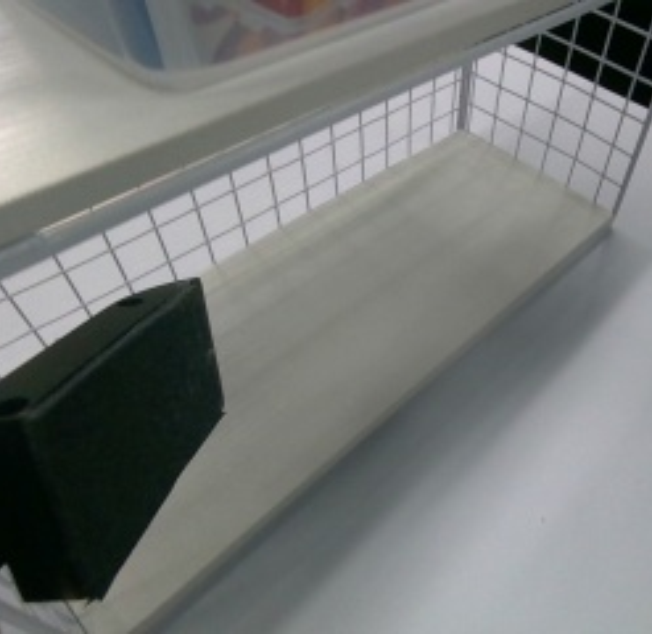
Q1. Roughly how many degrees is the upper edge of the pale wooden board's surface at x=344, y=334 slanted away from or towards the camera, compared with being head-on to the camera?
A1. away by 38 deg

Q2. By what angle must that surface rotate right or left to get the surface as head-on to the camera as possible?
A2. turn it right by 4 deg

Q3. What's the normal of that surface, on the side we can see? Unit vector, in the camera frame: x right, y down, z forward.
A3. x=-0.08, y=-0.64, z=-0.76

